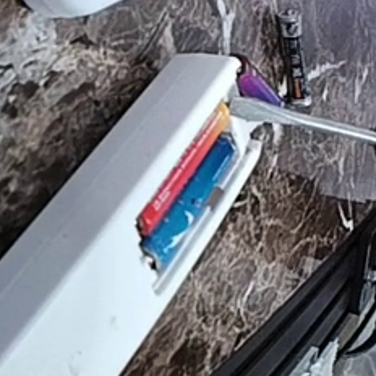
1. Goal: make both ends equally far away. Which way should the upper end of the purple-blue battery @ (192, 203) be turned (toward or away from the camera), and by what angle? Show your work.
Ends: upper (232, 139); lower (150, 266)
Axis, lower to upper (right, down, forward): (0.47, -0.68, 0.57)
Result: turn it 34° toward the camera
